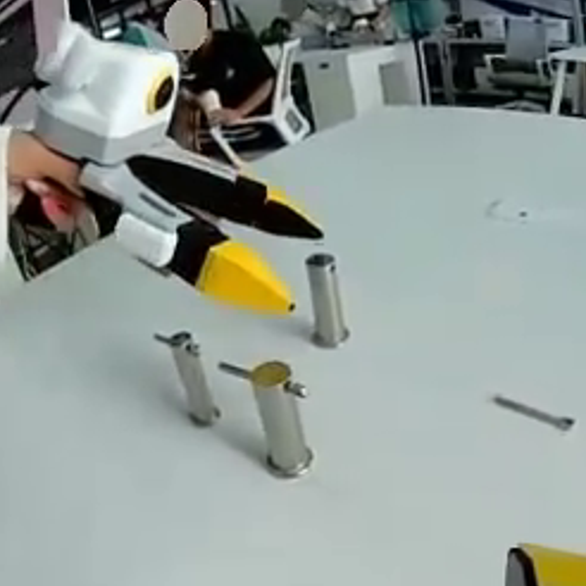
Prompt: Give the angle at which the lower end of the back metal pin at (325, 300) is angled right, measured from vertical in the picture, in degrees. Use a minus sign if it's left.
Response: 8

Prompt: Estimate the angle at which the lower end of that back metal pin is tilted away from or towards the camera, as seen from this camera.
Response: 31° away.

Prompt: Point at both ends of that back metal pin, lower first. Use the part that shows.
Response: (331, 347) and (318, 252)

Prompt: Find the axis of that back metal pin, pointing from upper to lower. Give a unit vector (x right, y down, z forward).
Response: x=0.15, y=0.86, z=0.49

